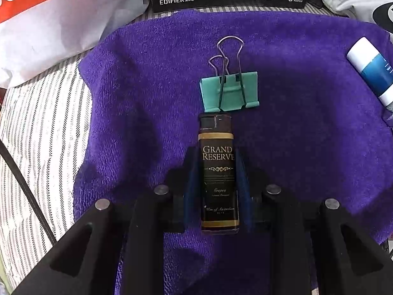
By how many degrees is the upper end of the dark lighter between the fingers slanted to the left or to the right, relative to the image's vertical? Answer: 3° left
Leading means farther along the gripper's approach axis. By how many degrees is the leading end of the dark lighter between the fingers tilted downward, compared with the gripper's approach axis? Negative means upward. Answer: -48
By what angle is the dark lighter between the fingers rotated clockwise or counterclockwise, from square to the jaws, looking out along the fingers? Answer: 4° CCW
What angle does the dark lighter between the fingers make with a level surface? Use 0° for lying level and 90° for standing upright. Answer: 2°
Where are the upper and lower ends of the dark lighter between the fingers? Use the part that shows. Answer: (213, 112) and (220, 233)
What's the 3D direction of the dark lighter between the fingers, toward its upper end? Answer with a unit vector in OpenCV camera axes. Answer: x=-0.02, y=-0.97, z=0.24
